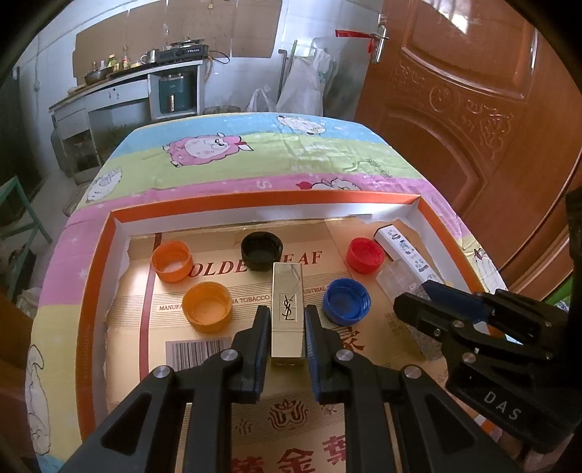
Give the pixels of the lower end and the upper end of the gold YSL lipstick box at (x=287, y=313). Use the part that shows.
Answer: (x=289, y=364) and (x=286, y=262)
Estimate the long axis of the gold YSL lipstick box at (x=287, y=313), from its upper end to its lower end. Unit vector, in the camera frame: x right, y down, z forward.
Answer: x=0.03, y=0.77, z=-0.64
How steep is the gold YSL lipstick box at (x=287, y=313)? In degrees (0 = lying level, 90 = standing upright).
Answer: 4 degrees
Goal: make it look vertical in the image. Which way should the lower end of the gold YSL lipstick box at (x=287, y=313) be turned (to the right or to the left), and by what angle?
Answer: Turn it to the left by 2 degrees
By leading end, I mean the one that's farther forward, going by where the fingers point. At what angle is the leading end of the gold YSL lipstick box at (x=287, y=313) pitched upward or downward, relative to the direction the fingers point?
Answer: Upward by 39 degrees
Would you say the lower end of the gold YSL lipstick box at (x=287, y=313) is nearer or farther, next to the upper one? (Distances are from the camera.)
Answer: Nearer
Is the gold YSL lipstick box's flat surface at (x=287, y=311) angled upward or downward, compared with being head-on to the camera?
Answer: Upward
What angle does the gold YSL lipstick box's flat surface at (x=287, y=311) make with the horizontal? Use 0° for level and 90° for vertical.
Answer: 8 degrees
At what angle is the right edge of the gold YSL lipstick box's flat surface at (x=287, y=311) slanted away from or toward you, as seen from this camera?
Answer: Away from me by 1 degree
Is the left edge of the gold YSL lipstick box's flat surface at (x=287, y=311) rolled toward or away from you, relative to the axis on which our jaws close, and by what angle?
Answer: Toward me by 1 degree
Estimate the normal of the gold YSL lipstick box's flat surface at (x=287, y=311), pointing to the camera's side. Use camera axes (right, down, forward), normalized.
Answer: x=0.03, y=-0.64, z=-0.76
